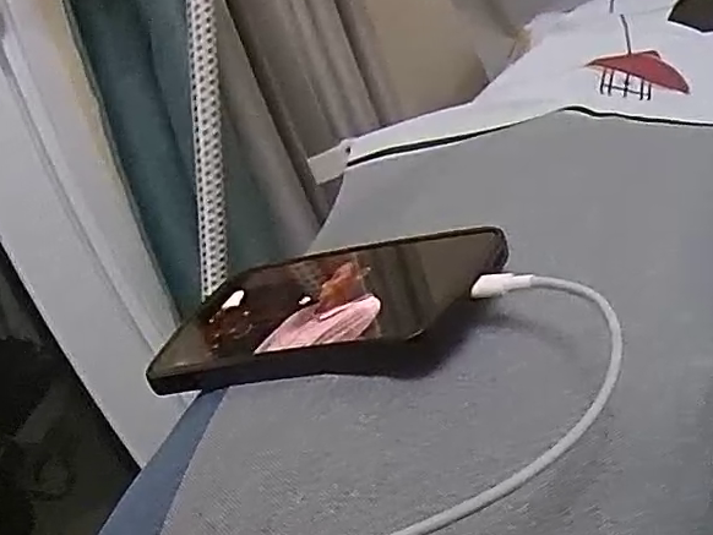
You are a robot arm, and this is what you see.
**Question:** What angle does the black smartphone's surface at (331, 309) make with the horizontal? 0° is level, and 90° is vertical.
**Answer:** 4°

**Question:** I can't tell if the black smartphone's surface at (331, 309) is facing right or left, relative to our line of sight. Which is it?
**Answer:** left

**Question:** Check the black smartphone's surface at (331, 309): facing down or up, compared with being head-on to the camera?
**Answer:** up

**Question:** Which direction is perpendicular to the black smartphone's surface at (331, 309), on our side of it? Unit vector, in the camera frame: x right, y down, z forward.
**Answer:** (-0.39, -0.83, -0.39)

